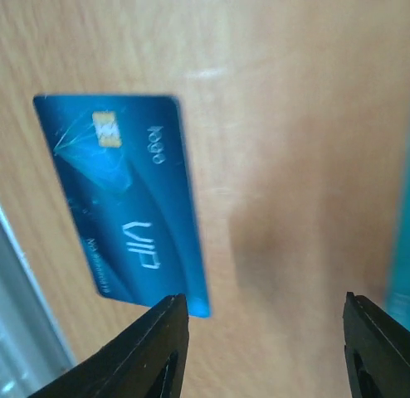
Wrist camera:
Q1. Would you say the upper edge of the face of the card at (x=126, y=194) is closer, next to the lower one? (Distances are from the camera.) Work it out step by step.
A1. Normal (right, down, forward): [-0.42, 0.43, -0.80]
Result: Yes.

